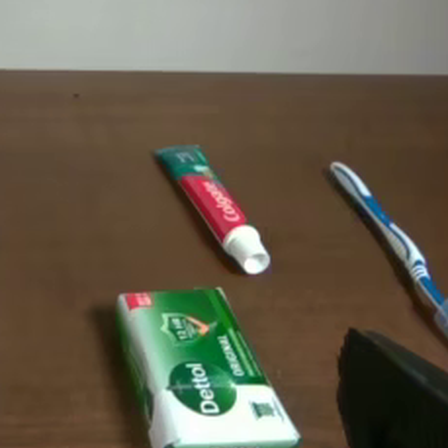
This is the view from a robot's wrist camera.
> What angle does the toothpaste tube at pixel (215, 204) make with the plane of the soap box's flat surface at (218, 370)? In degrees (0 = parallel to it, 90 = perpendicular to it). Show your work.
Ends: lower (262, 271); upper (170, 141)
Axis, upper to lower (right, down, forward): [0.36, 0.56, -0.75]
Other normal: [0.20, -0.80, -0.56]
Result: 3 degrees
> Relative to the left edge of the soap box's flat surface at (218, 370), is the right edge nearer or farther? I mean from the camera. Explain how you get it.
Normal (right, down, forward): [0.20, -0.80, -0.56]
Result: Farther
